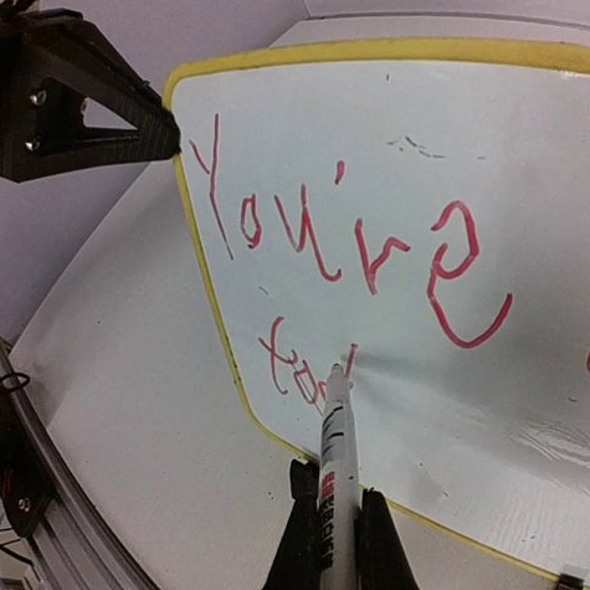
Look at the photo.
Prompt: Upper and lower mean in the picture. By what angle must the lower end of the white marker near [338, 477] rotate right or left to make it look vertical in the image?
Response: turn it 1 degree right

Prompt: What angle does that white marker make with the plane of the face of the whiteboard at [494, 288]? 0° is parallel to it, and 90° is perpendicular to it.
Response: 49 degrees

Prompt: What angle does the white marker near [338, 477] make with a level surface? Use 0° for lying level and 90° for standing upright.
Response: 38 degrees

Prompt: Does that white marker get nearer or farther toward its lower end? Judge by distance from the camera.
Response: nearer

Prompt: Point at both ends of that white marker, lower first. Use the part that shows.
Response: [337, 589] and [340, 364]

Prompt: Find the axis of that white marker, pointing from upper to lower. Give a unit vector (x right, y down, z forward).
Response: x=-0.11, y=0.29, z=-0.95

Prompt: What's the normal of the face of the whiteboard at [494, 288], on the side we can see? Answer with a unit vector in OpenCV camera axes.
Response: x=-0.65, y=0.51, z=-0.57

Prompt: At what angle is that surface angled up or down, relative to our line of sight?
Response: 32 degrees down

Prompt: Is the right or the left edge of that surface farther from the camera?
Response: left

